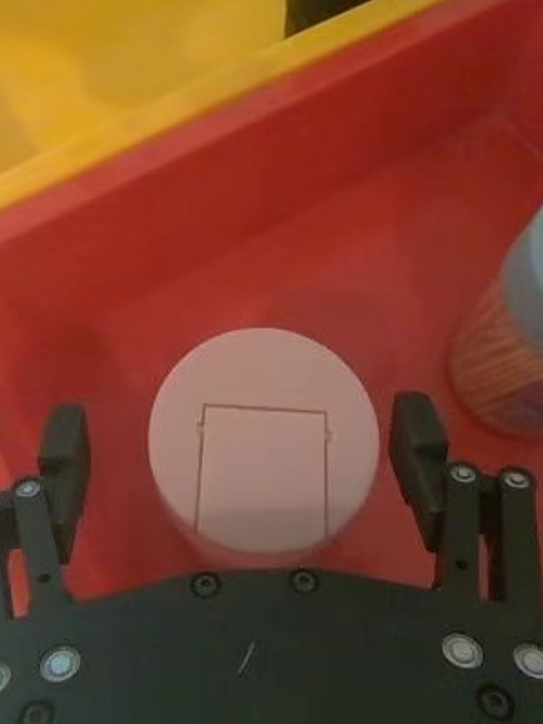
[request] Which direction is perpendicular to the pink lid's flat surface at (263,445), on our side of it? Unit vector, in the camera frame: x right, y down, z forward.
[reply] (0.04, -0.31, -0.95)
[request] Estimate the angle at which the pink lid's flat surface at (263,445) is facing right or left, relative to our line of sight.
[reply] 2° right
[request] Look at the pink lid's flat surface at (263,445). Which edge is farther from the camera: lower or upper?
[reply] The upper edge
